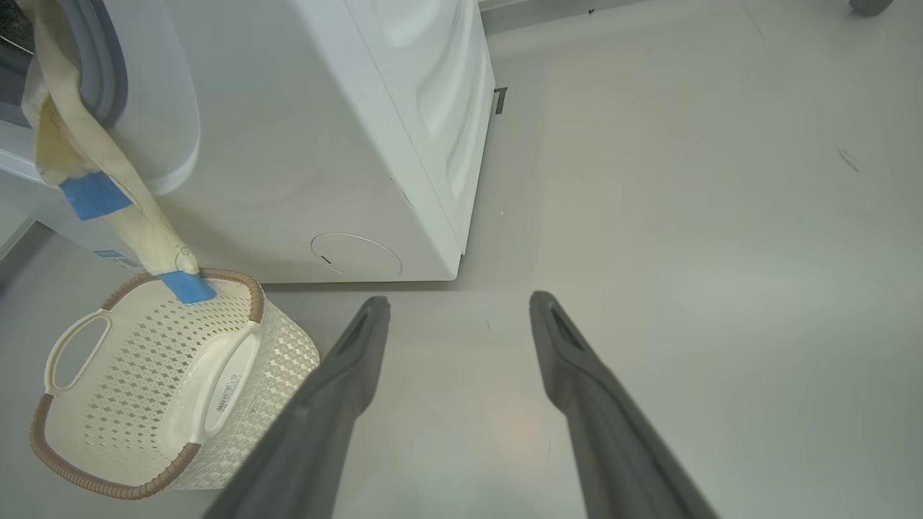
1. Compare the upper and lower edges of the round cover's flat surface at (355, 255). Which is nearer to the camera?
The upper edge.
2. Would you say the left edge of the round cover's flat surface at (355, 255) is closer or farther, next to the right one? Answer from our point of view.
Farther.
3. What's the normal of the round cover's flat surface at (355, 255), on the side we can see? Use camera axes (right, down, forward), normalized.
(-0.14, 0.84, -0.52)
